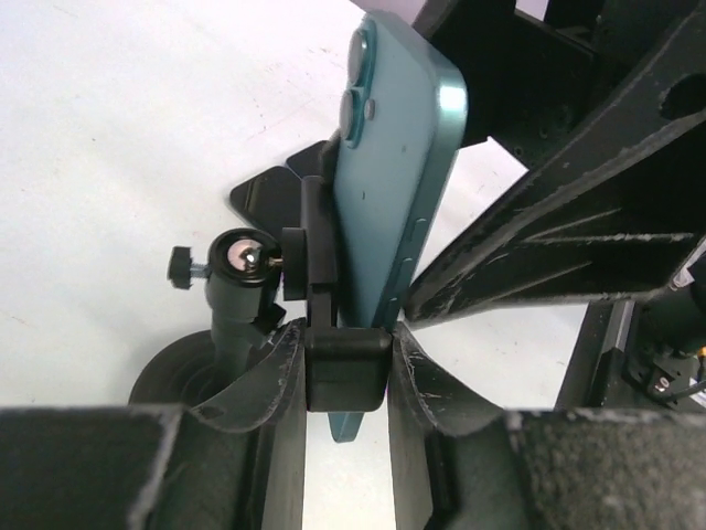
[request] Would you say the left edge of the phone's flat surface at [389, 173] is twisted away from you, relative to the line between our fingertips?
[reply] Yes.
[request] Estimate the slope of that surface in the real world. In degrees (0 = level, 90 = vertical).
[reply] 85 degrees.
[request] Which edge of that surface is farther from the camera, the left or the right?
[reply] Left.
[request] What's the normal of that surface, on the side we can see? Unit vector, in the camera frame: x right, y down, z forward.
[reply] x=-0.95, y=0.03, z=-0.31
